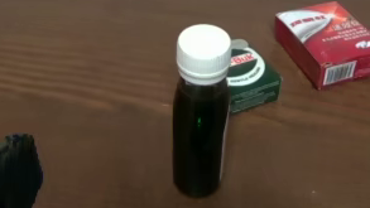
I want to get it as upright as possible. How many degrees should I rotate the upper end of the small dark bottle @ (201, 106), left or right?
0 degrees

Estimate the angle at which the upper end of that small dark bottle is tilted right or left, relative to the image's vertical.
3 degrees right

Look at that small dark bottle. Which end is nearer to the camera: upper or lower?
upper

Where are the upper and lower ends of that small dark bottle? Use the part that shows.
(206, 24) and (196, 196)

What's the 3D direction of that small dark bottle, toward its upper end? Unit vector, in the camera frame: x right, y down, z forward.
(0.02, -0.79, -0.61)

